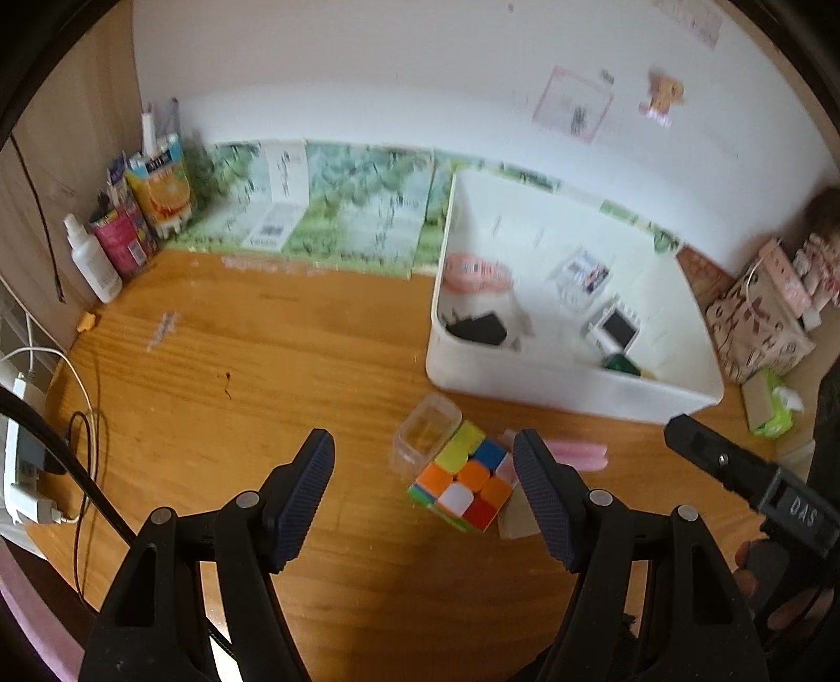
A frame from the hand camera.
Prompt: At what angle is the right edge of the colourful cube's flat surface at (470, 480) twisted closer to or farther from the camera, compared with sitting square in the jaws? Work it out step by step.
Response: Normal (right, down, forward): (0.15, -0.53, -0.84)
Line between the fingertips: (1.00, 0.01, 0.01)
Result: farther by 8 deg

